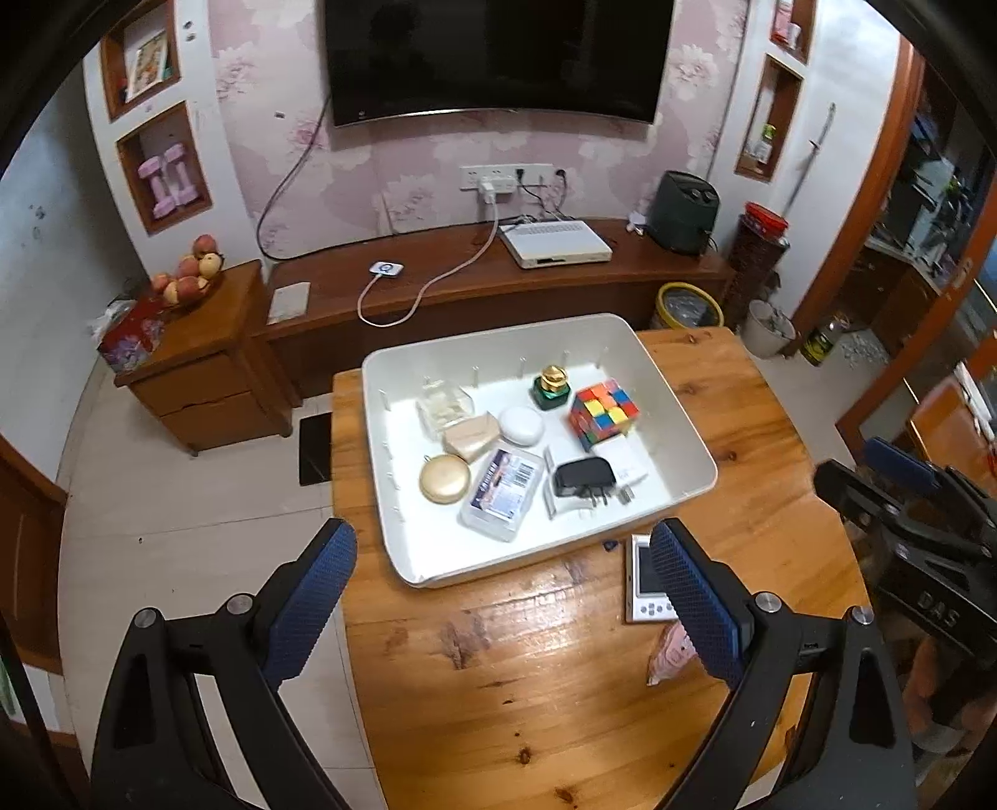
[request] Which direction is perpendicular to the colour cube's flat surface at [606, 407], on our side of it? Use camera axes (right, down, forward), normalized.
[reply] [0.03, -0.58, -0.81]
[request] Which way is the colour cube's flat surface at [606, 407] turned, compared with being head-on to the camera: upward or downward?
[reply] up
